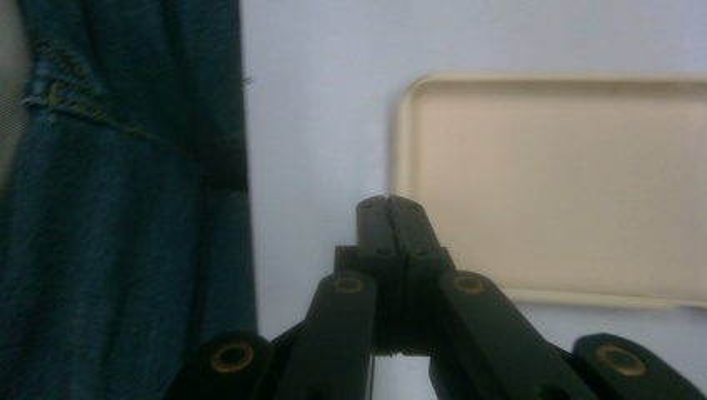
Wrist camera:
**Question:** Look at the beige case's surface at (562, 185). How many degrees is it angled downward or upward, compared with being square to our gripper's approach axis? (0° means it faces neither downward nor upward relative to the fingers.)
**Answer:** 26° up

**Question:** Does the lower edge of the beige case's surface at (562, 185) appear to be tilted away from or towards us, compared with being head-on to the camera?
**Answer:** Towards

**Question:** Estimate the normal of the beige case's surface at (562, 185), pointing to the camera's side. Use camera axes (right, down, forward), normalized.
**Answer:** [-0.08, -0.14, -0.99]

